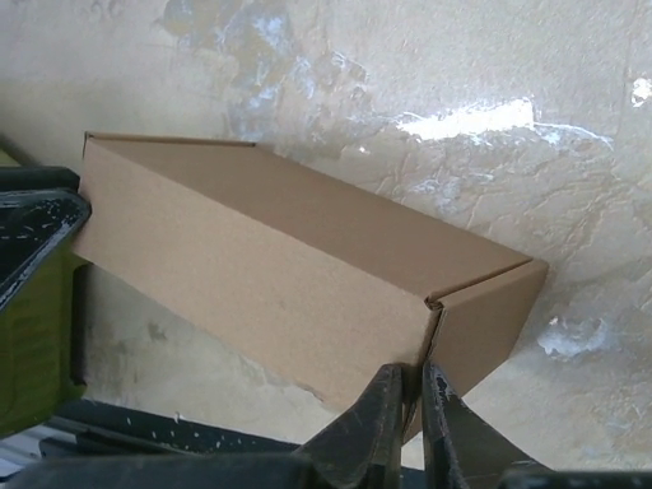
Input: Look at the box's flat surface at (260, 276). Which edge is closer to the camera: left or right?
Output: Right.
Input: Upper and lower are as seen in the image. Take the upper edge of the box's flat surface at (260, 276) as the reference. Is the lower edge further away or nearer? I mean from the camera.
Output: Further away.
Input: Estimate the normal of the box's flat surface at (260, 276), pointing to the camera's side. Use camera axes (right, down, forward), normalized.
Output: [-0.65, 0.09, -0.76]
